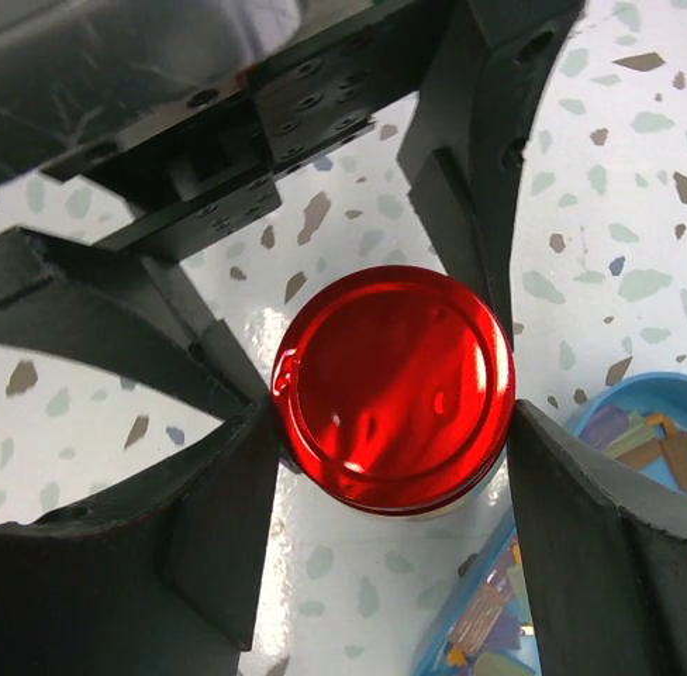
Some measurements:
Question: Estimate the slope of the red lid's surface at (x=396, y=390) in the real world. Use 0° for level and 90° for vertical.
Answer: 4°

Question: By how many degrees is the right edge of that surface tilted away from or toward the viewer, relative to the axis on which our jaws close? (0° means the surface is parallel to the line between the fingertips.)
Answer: 5° toward the viewer

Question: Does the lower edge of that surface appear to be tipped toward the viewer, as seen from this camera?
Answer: yep

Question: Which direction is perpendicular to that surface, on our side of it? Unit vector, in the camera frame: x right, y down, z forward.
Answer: (-0.19, -0.28, -0.94)

